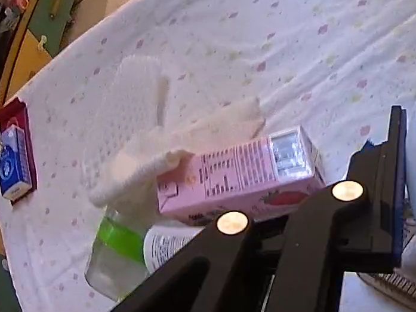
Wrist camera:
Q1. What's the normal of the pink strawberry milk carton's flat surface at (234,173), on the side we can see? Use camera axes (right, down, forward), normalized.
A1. [-0.48, -0.33, -0.81]

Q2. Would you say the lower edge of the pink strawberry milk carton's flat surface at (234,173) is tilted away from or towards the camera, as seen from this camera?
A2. Towards the camera

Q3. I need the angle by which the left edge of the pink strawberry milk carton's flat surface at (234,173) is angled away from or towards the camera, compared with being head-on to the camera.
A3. Away from the camera by 27 degrees

